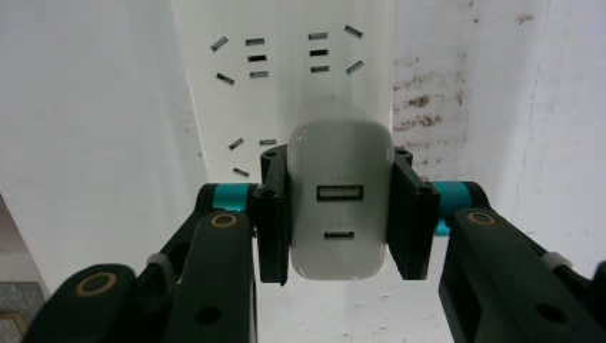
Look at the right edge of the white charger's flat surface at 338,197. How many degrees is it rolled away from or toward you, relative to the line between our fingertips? 1° toward
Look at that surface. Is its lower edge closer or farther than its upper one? farther
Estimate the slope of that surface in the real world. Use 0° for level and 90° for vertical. 5°
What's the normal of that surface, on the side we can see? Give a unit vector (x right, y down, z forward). [-0.01, 0.29, -0.96]
